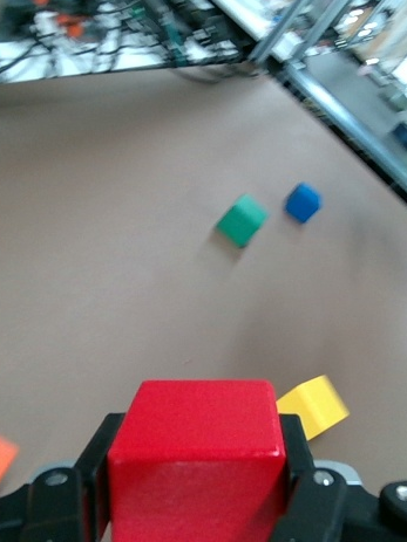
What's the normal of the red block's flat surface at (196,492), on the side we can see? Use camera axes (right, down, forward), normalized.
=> x=-0.04, y=0.17, z=-0.98
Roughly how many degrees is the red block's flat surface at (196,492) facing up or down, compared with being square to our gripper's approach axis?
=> 4° down
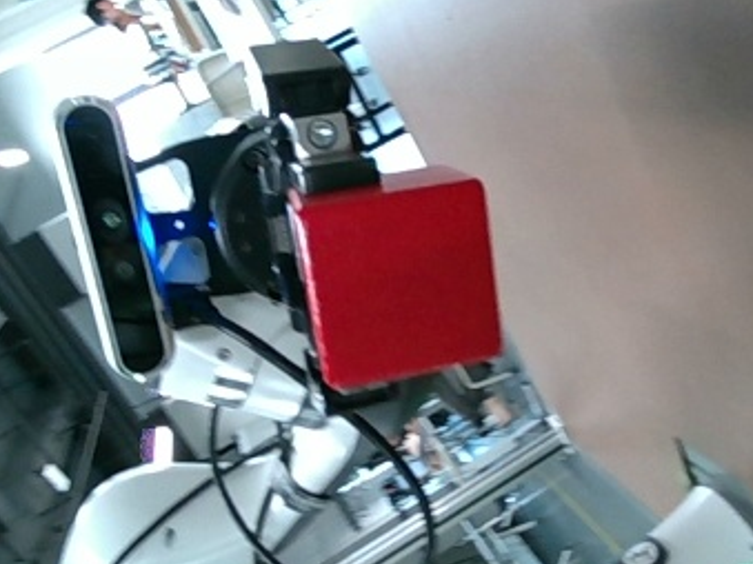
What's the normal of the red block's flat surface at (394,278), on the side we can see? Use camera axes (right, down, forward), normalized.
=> x=0.07, y=0.19, z=-0.98
